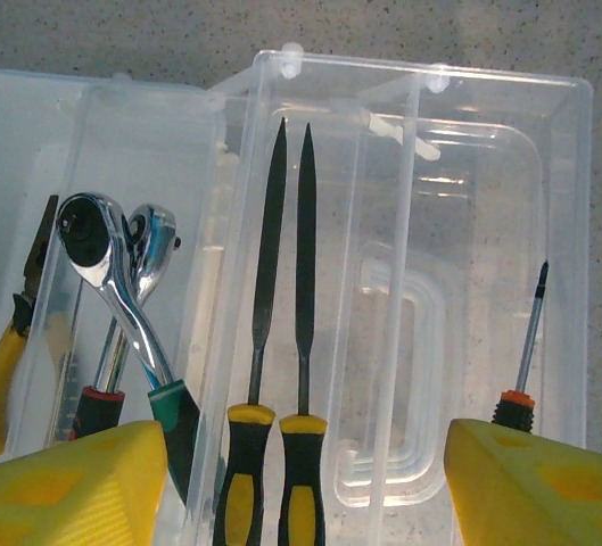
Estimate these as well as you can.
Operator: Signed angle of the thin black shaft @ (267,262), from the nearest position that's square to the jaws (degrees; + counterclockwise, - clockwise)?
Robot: -7
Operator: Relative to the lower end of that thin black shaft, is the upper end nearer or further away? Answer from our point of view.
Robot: Further away.
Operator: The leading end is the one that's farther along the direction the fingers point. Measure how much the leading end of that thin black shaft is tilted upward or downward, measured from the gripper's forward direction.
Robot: 51 degrees upward.
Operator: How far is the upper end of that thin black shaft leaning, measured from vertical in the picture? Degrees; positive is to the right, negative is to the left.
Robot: 6
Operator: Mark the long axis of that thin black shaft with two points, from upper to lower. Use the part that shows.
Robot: (283,118) and (252,404)
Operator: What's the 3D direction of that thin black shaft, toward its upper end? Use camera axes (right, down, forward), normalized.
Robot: (0.09, -0.97, 0.23)
